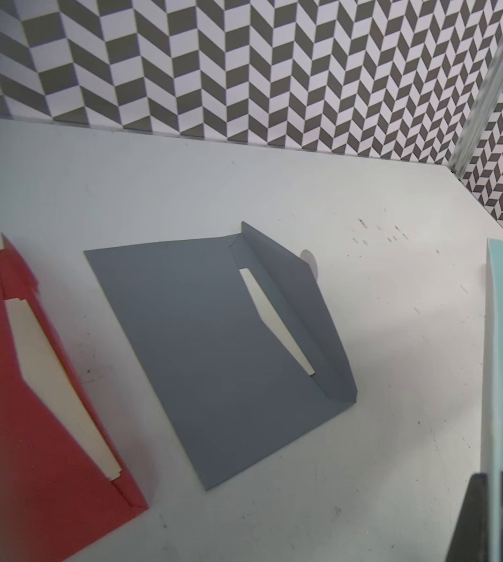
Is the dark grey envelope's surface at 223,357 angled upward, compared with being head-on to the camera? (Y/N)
Y
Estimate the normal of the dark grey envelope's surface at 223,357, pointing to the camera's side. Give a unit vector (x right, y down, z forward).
(0.03, -0.68, -0.73)
